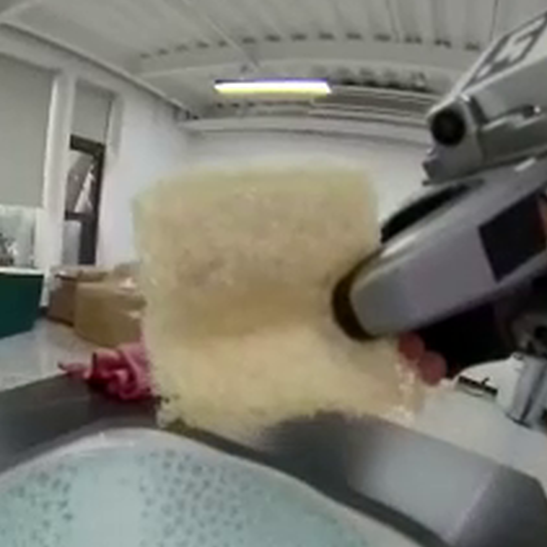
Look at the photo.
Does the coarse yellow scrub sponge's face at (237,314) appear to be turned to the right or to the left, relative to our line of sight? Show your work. Normal (right, down, forward): (0.42, -0.09, -0.91)
Result: Right
